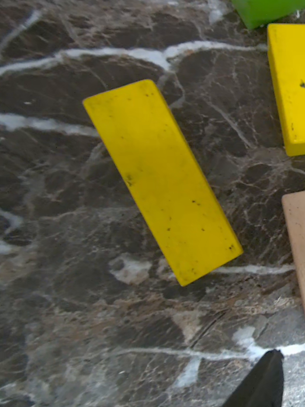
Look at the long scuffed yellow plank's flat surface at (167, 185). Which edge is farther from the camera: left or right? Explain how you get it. Normal (right, down, forward): (-0.30, -0.08, -0.95)
Result: The left edge.
